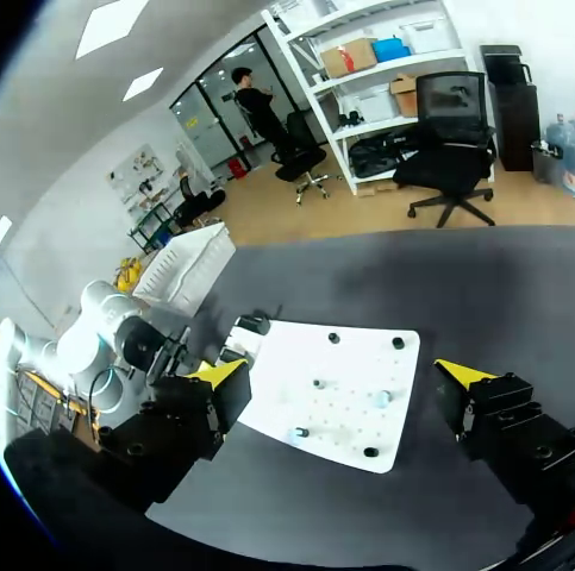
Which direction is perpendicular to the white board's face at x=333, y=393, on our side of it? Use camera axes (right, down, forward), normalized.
[-0.52, -0.61, -0.60]
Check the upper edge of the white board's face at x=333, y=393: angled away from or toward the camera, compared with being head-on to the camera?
away from the camera
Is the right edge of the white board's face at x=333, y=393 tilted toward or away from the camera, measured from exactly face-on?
toward the camera
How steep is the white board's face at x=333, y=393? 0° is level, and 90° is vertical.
0 degrees
